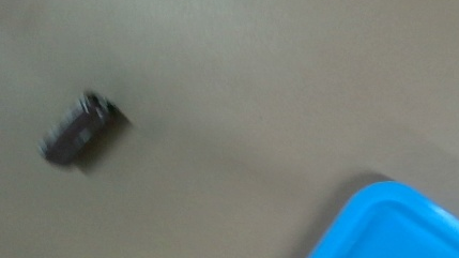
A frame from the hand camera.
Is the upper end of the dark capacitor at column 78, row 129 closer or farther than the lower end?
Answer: closer
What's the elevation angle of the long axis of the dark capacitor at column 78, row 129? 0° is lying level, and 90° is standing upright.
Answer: 4°
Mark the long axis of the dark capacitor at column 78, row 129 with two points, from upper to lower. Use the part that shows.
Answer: column 106, row 99 and column 47, row 161
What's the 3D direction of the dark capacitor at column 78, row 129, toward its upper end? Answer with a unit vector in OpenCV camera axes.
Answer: [0.67, -0.73, -0.11]
